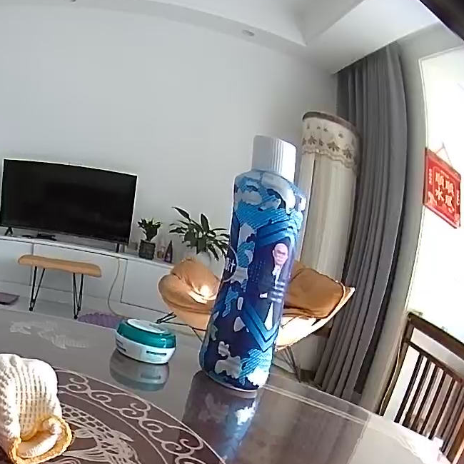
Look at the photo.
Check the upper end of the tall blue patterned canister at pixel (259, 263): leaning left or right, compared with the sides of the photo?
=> right
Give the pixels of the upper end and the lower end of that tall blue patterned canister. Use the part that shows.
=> (279, 139) and (226, 385)
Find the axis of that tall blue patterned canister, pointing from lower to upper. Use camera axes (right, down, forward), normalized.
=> x=0.25, y=-0.97, z=0.02
